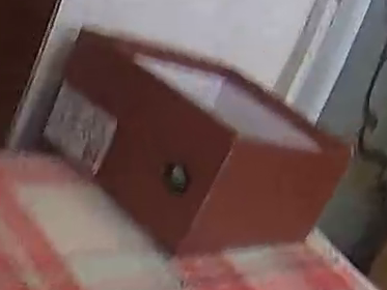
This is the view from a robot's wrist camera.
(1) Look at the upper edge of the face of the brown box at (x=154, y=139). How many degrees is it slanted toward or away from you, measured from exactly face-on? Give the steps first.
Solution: Normal (right, down, forward): x=-0.51, y=-0.02, z=-0.86
Result: Away by 2 deg
